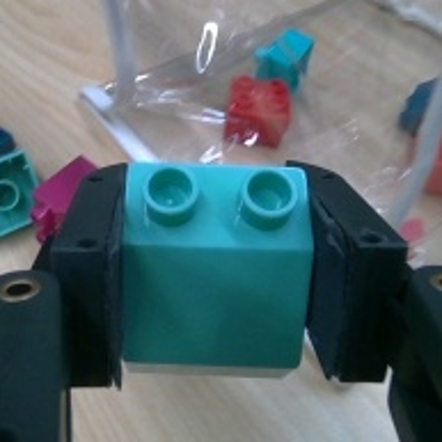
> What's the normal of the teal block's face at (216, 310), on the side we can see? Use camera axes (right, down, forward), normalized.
x=0.01, y=0.34, z=-0.94
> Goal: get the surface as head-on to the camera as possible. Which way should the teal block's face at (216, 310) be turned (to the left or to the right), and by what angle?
0°
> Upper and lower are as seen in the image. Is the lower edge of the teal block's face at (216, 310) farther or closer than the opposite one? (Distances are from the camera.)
farther
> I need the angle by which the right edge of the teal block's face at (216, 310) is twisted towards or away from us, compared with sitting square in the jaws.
towards by 5°
